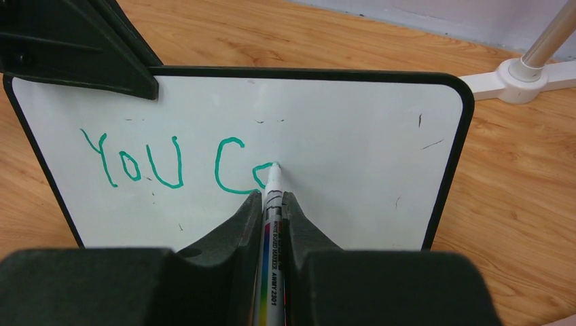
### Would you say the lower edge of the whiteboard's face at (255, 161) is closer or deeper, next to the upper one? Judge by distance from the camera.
Deeper

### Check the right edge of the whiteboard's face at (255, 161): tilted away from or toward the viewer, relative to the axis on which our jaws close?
Toward

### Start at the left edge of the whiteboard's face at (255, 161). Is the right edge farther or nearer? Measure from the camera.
Nearer

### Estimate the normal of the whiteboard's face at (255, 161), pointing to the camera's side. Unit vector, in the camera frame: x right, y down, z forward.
x=-0.15, y=0.45, z=-0.88

